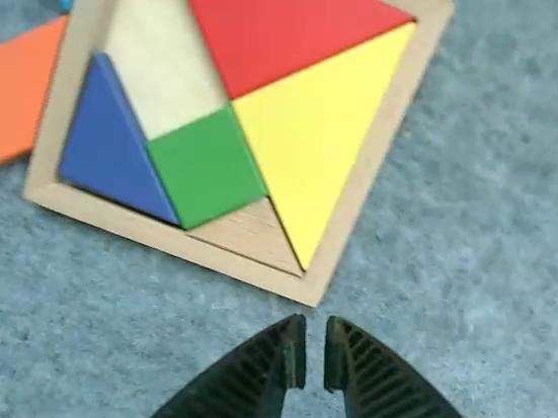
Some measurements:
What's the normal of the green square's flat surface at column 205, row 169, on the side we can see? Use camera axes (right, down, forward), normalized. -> x=-0.15, y=0.15, z=-0.98
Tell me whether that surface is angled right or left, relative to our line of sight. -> Left.
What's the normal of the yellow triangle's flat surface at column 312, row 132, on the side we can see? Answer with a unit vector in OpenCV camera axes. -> x=-0.12, y=0.15, z=-0.98
